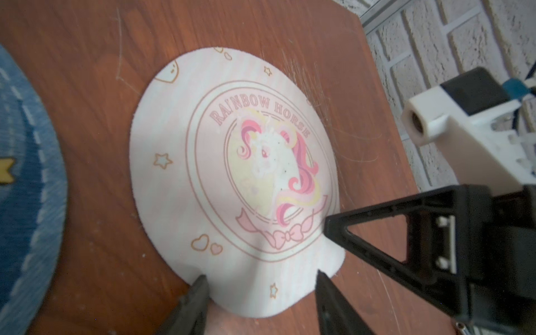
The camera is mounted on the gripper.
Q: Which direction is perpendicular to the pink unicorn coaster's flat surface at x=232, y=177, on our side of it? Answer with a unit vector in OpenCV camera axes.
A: x=0.60, y=-0.23, z=-0.77
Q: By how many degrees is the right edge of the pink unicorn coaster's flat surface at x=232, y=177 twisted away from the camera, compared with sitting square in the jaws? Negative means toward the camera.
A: 36
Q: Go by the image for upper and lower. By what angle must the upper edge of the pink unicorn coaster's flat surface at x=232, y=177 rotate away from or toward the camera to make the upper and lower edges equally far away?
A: turn it 12° toward the camera
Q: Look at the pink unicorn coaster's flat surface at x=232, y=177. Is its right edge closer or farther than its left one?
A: farther
